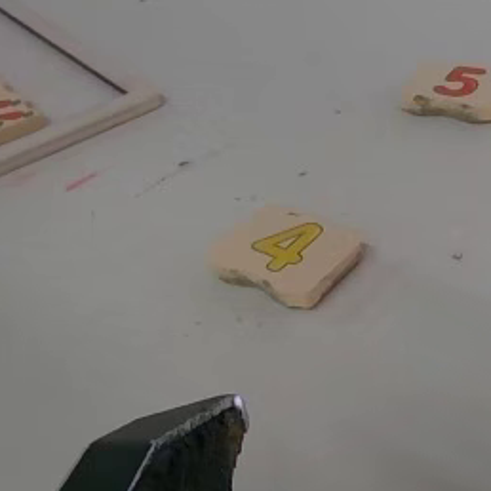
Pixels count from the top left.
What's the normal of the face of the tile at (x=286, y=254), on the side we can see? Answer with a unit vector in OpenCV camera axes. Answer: (-0.24, -0.76, -0.60)
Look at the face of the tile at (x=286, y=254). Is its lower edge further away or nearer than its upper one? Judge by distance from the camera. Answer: Nearer
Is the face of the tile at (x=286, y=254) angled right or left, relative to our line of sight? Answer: Left
